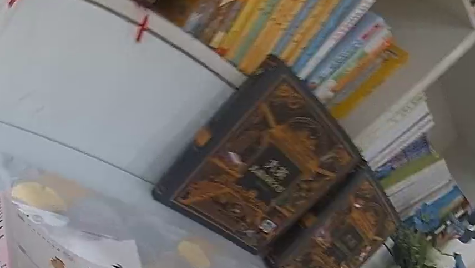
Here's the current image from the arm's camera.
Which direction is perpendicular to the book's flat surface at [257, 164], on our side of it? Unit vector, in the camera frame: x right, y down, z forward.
(0.34, 0.42, -0.84)

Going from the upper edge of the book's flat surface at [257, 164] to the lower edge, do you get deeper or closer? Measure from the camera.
deeper

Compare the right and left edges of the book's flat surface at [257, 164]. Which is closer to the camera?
the left edge

